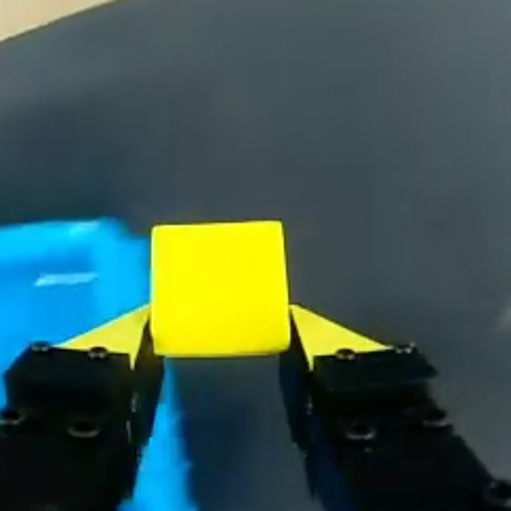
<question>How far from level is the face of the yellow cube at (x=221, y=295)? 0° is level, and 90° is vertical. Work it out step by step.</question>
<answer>Normal (right, down, forward): x=0.09, y=-0.06, z=-0.99
Up: x=-0.07, y=-0.02, z=-1.00
Result: 10°</answer>
